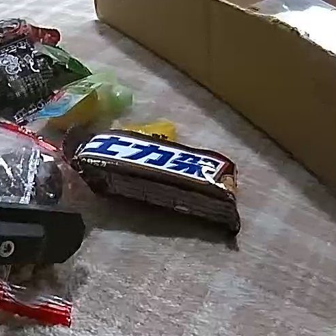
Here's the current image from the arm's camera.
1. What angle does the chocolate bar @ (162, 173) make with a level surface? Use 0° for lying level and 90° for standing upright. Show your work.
Ends: right (249, 201); left (75, 149)
Axis, left to right (right, down, forward): (0.96, 0.29, -0.04)
Up: (0.05, -0.76, -0.65)
Result: 9 degrees
